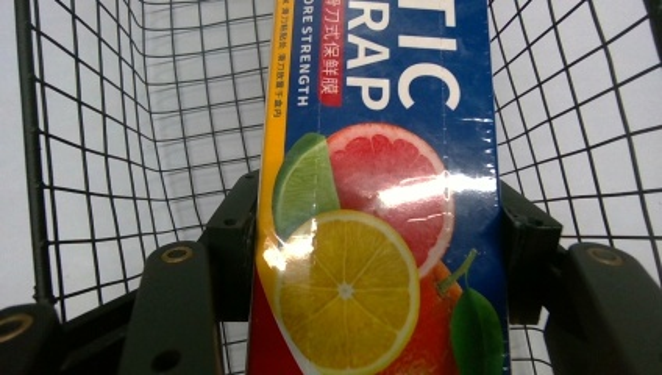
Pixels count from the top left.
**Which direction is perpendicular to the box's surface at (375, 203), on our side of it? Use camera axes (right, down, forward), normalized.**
(0.00, -0.21, -0.98)

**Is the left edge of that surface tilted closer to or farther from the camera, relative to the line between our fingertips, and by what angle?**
0°

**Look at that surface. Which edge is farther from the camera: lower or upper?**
the upper edge

